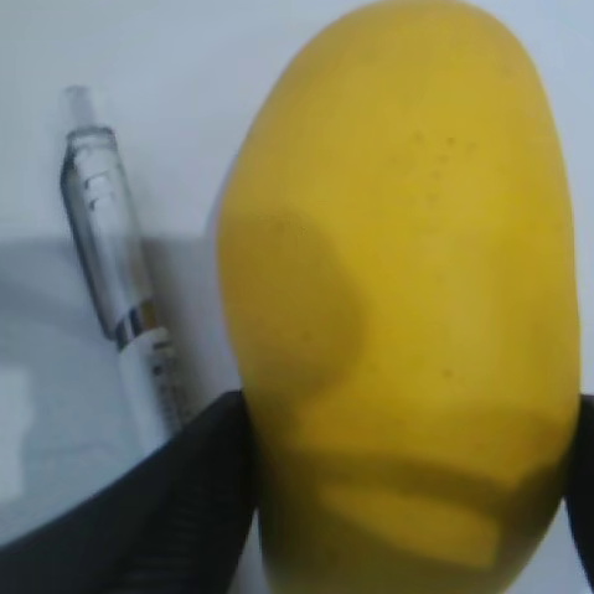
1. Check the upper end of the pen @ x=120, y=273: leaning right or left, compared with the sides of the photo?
left
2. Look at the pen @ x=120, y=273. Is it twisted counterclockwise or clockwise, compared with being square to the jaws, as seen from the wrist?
counterclockwise
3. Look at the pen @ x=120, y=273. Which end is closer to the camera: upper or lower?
the lower end
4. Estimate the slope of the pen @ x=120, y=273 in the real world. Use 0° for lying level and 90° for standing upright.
4°
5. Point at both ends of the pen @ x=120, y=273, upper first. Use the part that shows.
x=71, y=87 and x=165, y=448
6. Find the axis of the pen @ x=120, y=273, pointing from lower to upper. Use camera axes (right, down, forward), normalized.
[-0.28, -0.95, 0.13]
